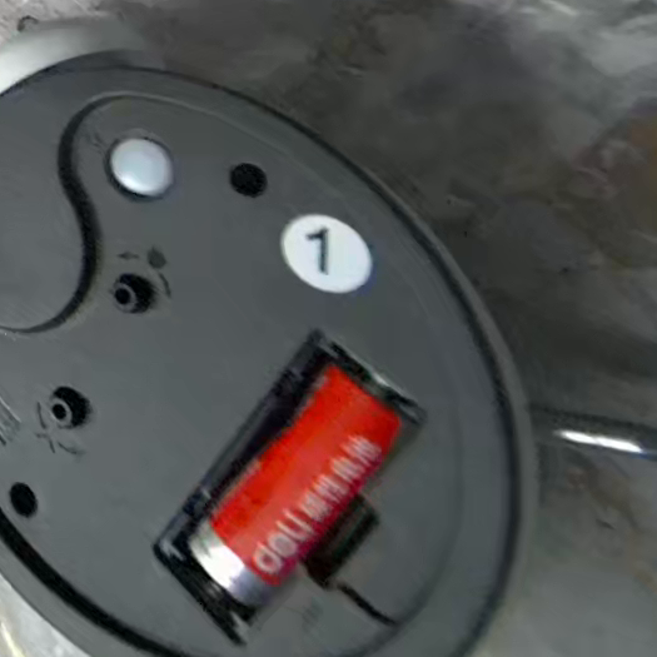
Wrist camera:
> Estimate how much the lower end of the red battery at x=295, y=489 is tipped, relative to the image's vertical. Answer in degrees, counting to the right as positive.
-38
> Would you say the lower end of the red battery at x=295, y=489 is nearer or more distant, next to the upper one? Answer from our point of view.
More distant
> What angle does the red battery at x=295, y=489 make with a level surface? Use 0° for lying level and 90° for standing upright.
2 deg
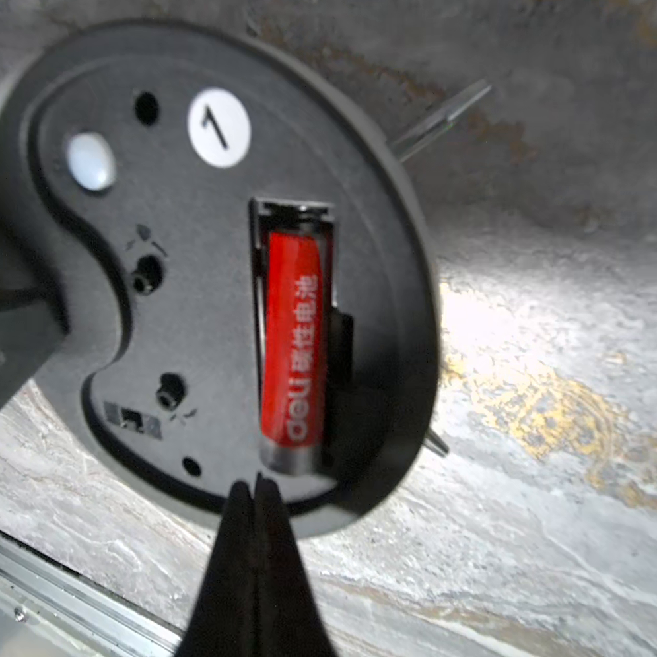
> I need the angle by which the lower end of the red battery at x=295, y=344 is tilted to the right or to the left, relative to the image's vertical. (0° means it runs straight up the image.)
0 deg
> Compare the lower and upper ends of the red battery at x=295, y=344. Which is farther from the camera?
The lower end
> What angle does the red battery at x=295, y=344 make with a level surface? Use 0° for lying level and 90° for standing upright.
8 deg
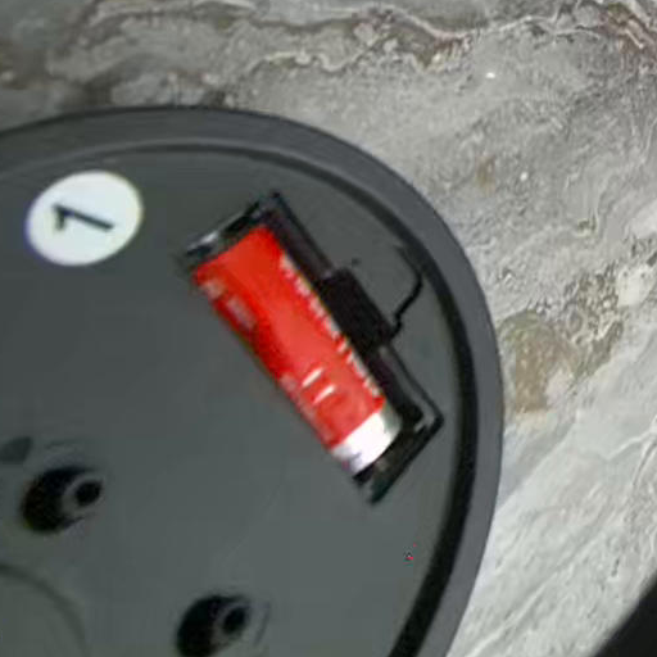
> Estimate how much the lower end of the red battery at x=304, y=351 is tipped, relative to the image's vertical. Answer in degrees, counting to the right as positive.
36
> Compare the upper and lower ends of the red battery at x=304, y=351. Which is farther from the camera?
The lower end
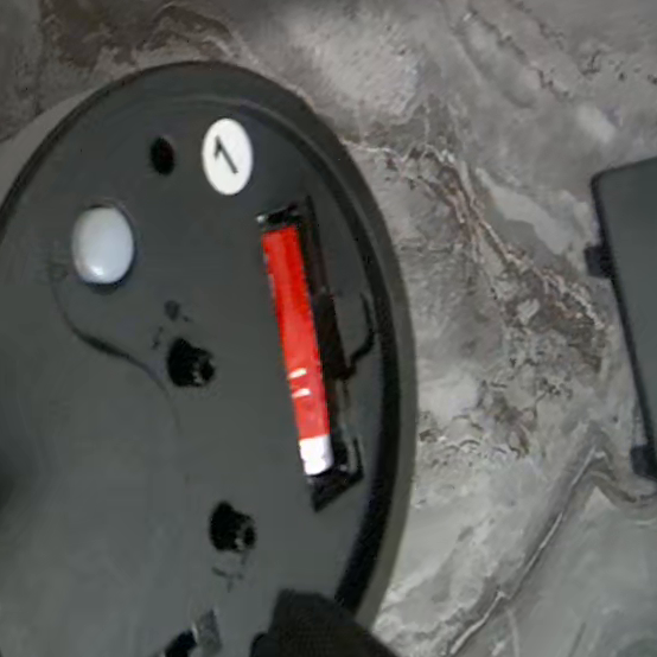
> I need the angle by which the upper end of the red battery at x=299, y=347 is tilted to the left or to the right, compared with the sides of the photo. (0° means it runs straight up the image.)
To the left by 10 deg
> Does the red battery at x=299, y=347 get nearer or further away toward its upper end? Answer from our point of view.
Nearer
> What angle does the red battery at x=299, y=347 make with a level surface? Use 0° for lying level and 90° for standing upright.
1 deg
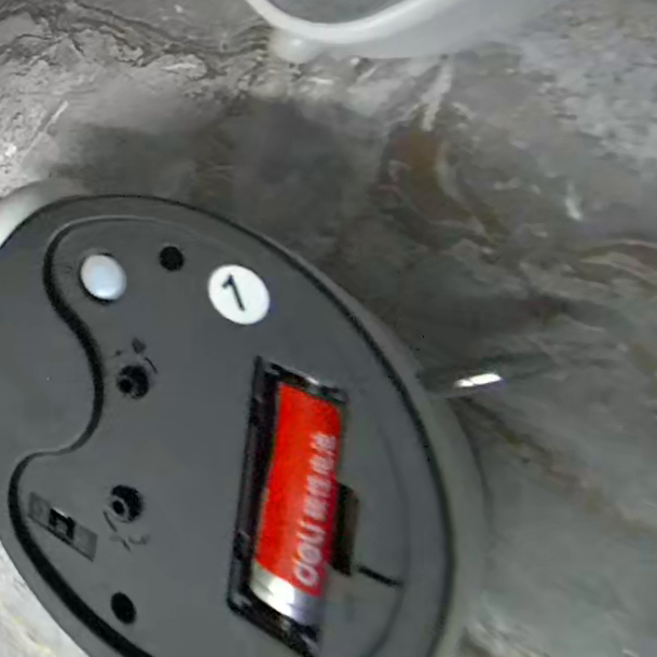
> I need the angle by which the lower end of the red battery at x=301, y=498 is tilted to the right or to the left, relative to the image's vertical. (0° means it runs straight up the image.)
To the left by 7 deg
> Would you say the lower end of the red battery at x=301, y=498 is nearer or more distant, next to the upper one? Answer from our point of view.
More distant
